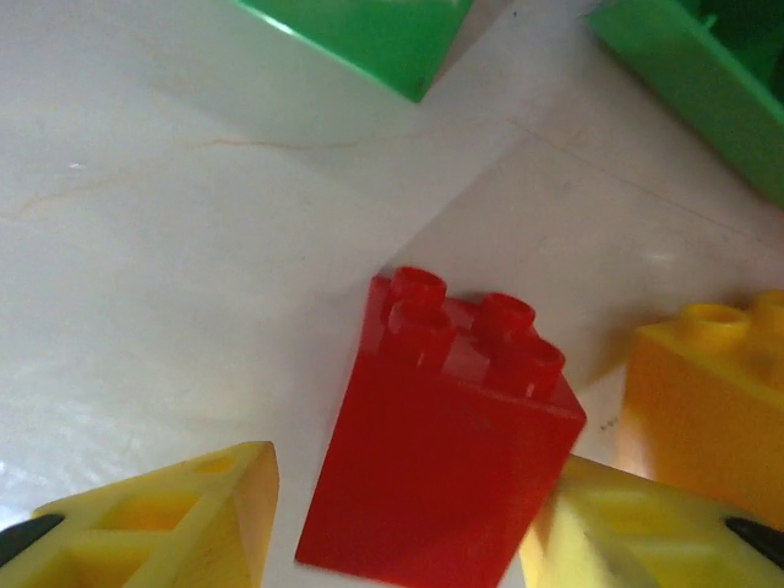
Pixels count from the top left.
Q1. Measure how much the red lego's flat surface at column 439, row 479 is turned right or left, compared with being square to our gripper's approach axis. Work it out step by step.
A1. Normal (right, down, forward): [-0.04, 0.35, -0.94]
Fingers: [0.01, -0.45, 0.89]
Result: 2° left

